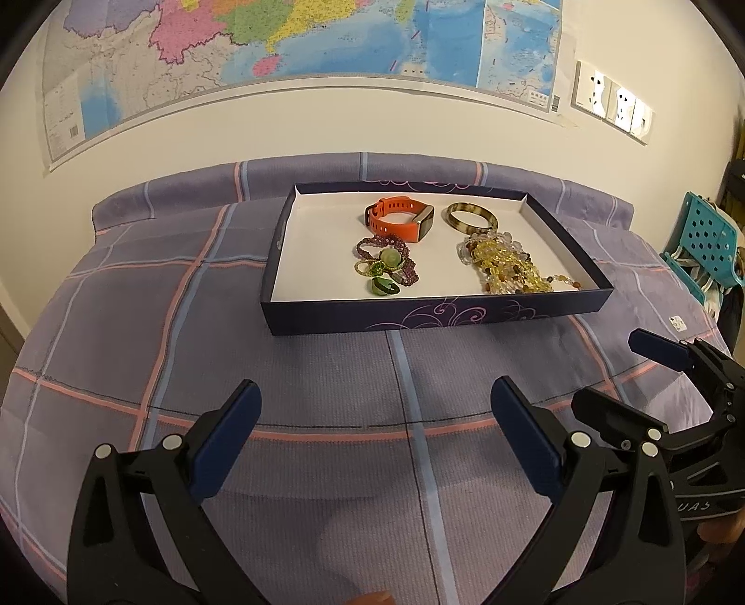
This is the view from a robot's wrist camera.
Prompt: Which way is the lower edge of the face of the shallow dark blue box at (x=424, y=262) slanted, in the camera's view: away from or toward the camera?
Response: toward the camera

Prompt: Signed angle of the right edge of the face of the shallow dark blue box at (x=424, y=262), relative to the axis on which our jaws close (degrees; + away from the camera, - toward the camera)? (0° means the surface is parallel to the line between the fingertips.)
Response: 3

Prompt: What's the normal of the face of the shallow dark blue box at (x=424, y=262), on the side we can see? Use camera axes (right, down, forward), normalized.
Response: [0.05, -0.67, -0.74]

